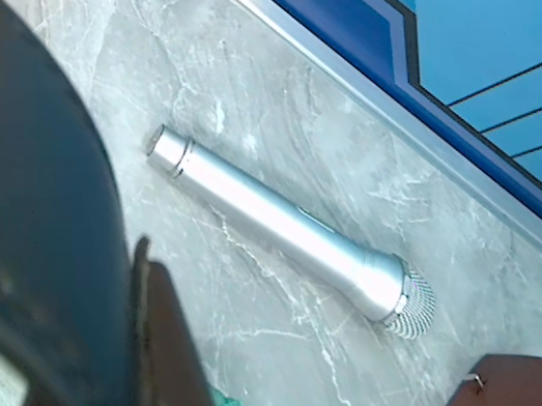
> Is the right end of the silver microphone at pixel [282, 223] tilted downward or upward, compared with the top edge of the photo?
Down.
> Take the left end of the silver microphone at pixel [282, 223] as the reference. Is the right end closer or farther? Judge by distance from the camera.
Farther.
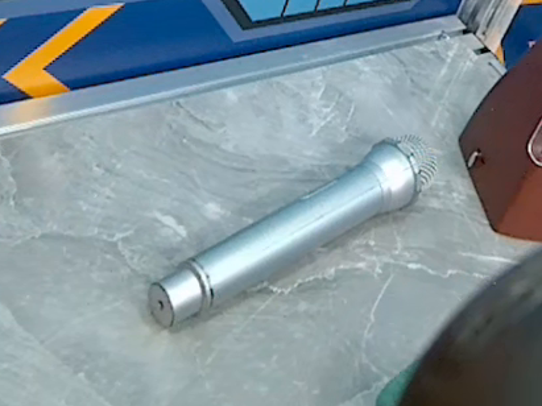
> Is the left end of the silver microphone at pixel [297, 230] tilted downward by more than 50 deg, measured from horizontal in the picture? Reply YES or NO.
NO
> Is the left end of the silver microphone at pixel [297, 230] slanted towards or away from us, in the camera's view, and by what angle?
Towards by 36 deg.
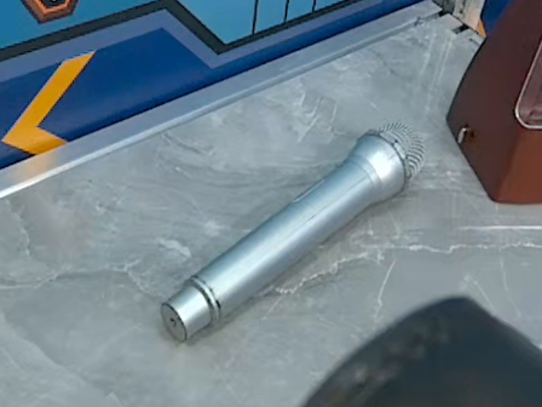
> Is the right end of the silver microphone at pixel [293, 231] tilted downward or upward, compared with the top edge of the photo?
Up.
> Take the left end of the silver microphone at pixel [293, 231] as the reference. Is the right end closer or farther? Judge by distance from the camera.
Farther.
